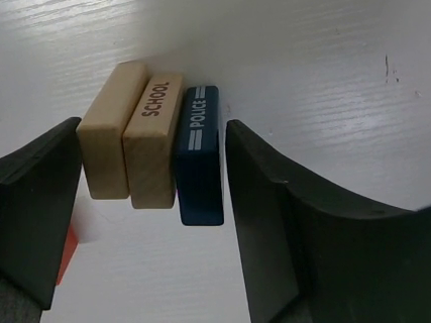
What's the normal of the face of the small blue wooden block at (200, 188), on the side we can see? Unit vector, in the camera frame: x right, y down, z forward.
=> [0.02, 0.51, -0.86]
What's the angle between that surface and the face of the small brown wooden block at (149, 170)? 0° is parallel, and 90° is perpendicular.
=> 3 degrees.
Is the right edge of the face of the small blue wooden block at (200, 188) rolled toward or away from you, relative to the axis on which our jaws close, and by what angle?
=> Toward me by 5 degrees.
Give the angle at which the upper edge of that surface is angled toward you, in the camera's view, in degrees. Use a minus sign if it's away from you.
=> 34
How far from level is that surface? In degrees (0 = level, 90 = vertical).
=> 2 degrees.
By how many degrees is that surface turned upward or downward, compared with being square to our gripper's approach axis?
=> Upward by 31 degrees.
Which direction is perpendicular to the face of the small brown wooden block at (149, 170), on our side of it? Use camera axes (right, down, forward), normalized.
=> [-0.03, 0.52, -0.85]
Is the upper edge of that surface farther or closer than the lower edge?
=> Closer.
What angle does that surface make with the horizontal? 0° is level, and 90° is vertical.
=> 1 degree.
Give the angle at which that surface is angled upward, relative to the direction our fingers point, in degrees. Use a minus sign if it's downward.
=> 30
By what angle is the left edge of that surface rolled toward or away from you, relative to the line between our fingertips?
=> Away from me by 7 degrees.
